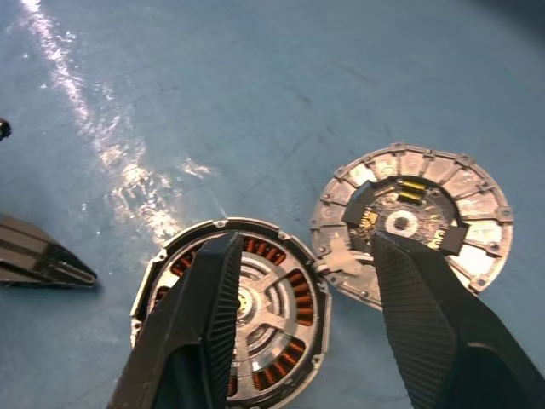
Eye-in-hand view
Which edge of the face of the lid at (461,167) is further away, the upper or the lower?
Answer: Upper
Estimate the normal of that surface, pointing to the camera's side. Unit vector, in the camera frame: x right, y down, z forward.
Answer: (-0.39, -0.44, -0.81)
